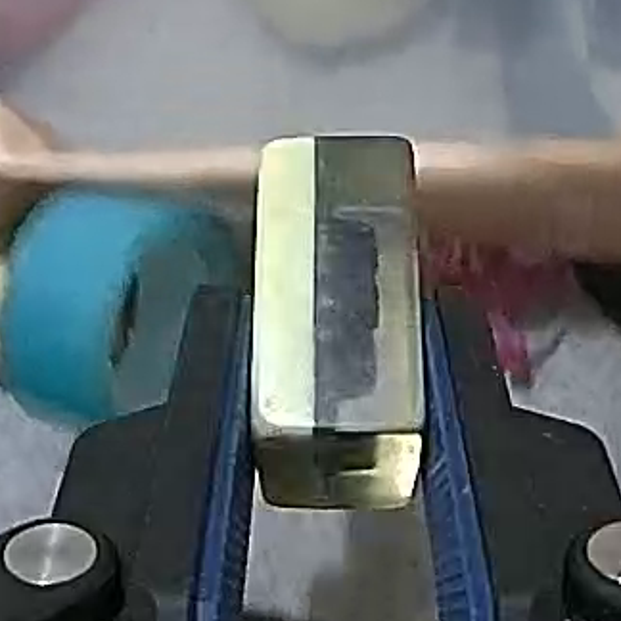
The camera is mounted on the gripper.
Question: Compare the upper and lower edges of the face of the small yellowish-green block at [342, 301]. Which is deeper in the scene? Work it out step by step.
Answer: Normal (right, down, forward): [-0.01, -0.48, -0.88]
Result: Upper

